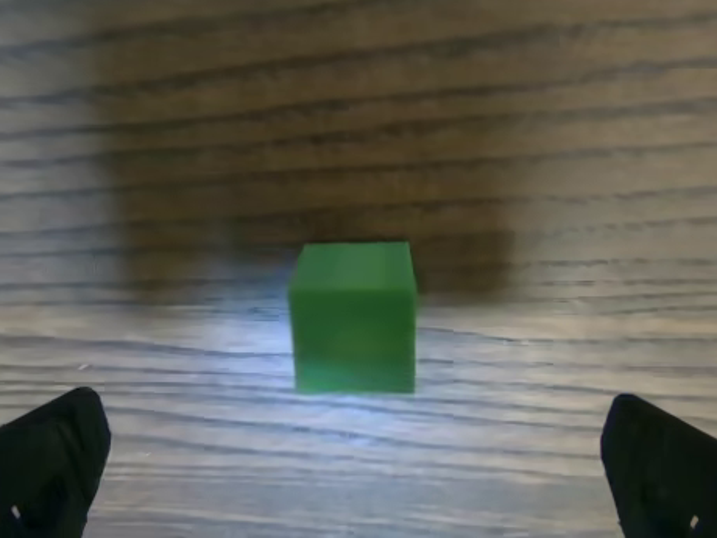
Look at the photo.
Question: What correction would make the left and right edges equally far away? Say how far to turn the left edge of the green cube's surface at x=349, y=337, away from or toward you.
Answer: Turn it toward me by 2 degrees.

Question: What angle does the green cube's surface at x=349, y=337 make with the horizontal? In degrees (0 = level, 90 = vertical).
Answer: 2 degrees.

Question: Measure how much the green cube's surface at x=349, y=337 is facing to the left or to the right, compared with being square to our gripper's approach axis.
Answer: Left by 1 degree.

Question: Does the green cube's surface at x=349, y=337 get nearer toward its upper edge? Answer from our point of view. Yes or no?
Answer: Yes.

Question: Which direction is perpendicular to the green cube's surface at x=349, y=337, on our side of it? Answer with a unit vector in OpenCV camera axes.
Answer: (-0.01, 0.29, -0.96)

